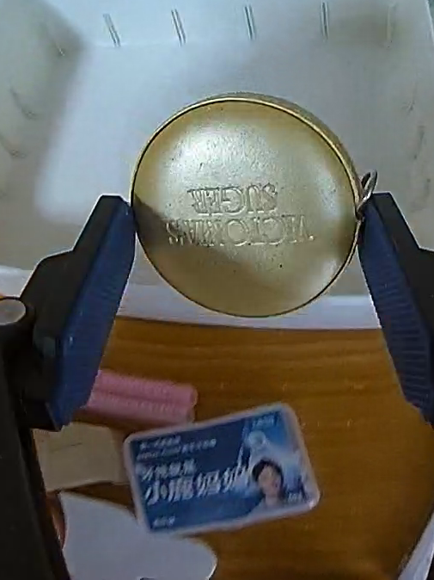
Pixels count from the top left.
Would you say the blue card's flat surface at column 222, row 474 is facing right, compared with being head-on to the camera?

no

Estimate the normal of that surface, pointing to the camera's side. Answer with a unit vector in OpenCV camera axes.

(-0.20, -0.31, -0.93)

